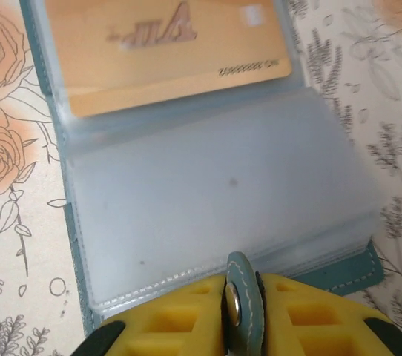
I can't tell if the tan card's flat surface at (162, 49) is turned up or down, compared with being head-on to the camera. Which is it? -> up
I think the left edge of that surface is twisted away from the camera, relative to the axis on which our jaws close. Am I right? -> no
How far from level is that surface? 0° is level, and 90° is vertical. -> 2 degrees
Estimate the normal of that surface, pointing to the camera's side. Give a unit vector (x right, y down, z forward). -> x=0.05, y=-0.11, z=-0.99
